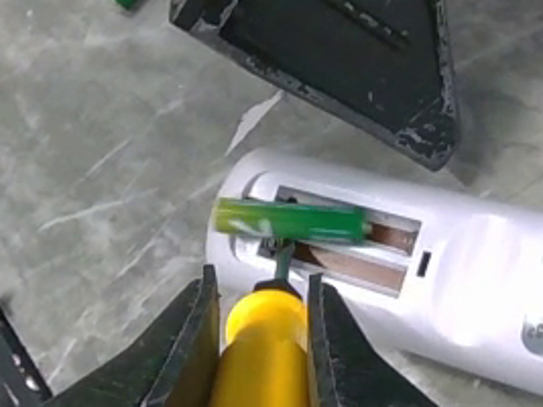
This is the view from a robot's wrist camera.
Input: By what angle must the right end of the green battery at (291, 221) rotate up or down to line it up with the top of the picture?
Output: Turn it up by 5°.
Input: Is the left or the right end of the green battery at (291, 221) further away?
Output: The left end.
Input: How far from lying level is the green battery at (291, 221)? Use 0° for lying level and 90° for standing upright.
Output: 11°.
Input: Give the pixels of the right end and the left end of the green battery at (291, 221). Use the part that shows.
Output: (369, 228) and (214, 215)
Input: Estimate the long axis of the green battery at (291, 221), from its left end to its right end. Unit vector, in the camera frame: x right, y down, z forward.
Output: [0.95, 0.07, -0.29]
